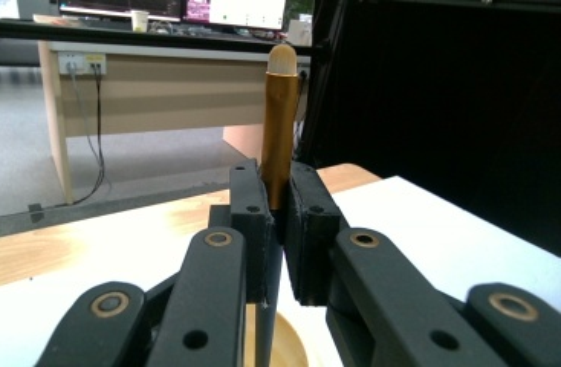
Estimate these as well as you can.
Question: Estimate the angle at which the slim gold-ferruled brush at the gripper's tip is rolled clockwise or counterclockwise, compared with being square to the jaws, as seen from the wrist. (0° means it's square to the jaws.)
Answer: 1° clockwise.

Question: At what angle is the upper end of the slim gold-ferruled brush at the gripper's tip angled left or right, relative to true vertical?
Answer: 7° left.

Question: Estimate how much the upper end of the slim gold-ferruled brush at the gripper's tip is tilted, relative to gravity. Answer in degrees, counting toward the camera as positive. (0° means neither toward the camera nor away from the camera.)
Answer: -8

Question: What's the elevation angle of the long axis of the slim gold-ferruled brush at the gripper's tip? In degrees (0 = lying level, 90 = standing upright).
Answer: 79°.

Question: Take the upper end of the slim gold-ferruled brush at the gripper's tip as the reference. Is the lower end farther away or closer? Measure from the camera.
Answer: Farther away.

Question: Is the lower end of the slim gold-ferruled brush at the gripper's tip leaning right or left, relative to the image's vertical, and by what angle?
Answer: 4° left.

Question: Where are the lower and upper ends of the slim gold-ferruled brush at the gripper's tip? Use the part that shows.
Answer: (273, 208) and (285, 45)

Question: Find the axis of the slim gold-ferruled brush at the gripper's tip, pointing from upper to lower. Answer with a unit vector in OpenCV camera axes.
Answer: (-0.07, 0.94, 0.34)

